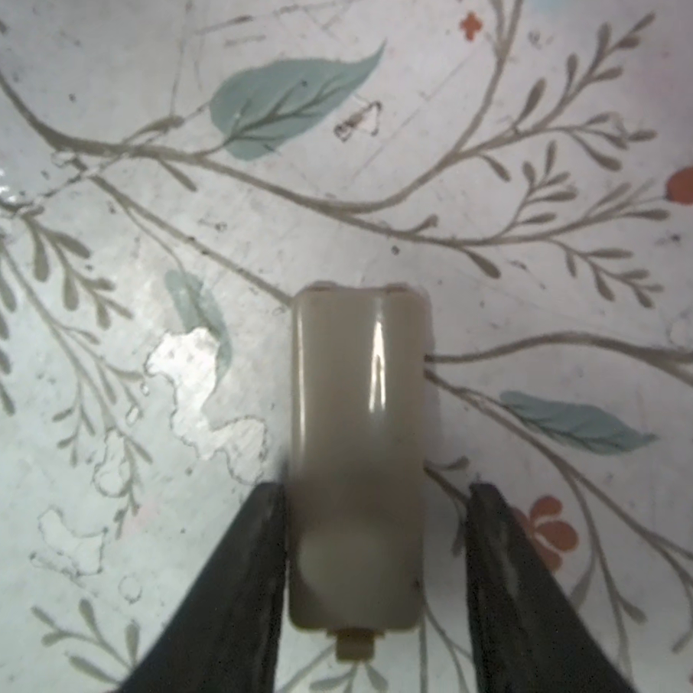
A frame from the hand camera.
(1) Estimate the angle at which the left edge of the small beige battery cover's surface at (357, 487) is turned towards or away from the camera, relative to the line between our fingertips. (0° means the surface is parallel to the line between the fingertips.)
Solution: away from the camera by 2 degrees
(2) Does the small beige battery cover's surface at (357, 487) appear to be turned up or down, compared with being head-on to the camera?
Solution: down
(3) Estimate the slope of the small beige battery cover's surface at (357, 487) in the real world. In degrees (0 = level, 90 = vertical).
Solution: 5 degrees
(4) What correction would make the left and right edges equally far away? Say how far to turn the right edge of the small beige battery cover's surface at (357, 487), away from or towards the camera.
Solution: turn it away from the camera by 3 degrees
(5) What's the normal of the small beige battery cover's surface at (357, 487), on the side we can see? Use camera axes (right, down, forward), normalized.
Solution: (-0.07, 0.25, -0.97)
